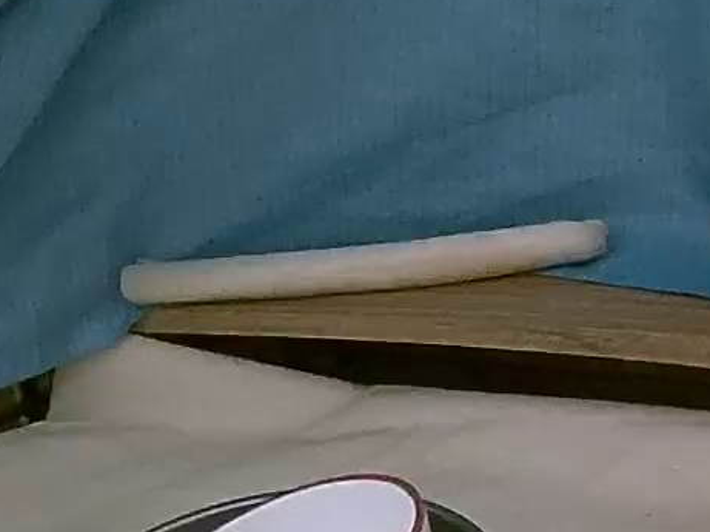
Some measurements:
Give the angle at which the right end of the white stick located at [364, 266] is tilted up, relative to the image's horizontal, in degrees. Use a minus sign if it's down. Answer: 6
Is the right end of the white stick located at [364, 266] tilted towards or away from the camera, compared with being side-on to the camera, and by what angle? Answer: Towards by 18°.
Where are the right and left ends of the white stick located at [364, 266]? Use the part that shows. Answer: [607, 247] and [122, 297]
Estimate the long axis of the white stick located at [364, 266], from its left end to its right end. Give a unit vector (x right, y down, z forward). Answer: [0.95, -0.10, -0.30]
